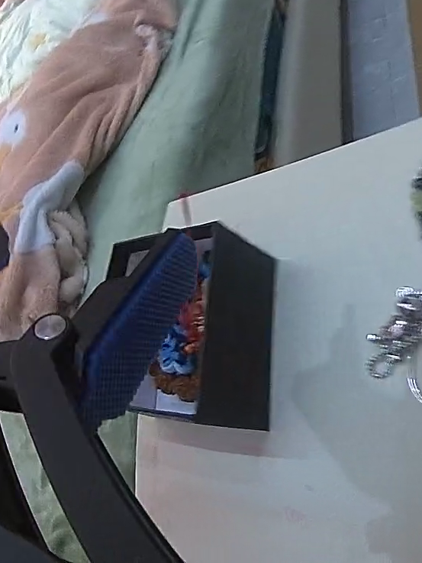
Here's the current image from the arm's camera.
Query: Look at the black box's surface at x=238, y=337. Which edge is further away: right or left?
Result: Right.
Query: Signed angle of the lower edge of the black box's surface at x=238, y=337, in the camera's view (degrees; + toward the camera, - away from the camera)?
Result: 6
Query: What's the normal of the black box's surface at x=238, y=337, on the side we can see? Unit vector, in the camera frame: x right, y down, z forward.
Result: x=0.73, y=-0.12, z=-0.67
